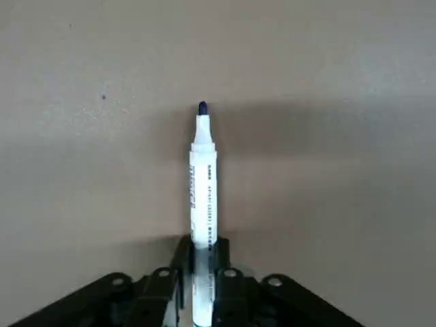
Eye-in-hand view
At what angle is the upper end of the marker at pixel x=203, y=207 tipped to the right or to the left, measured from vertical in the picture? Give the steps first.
Ends: upper x=202, y=101; lower x=204, y=326
Result: 0°
